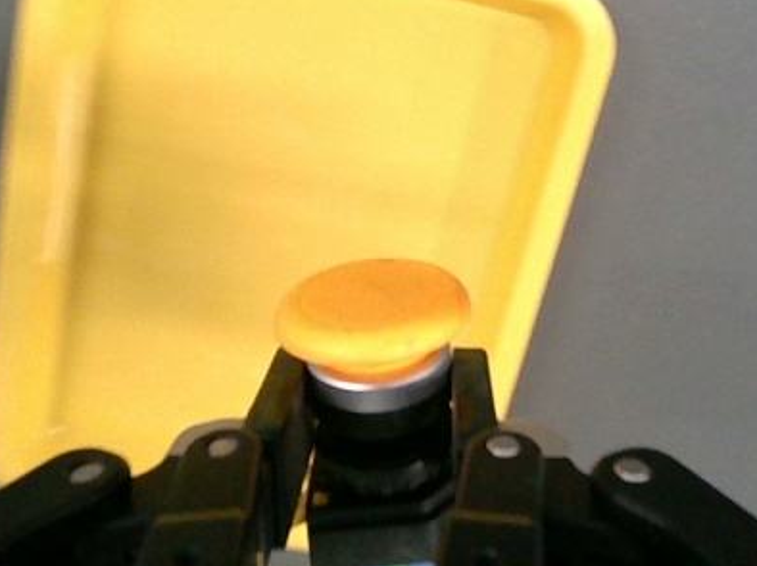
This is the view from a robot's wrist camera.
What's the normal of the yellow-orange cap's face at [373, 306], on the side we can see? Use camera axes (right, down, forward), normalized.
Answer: [-0.11, -0.88, -0.46]
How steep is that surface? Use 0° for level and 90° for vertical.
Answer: 88°
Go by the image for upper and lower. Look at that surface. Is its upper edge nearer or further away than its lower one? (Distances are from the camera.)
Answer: further away
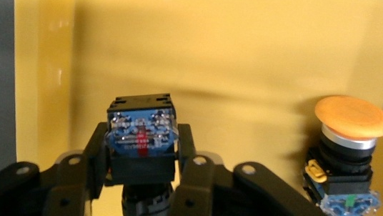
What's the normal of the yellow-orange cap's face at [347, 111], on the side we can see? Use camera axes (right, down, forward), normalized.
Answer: [-0.04, -0.79, -0.61]
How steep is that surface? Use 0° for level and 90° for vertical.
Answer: 81°
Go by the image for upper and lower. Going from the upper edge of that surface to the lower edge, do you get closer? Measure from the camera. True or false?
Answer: true
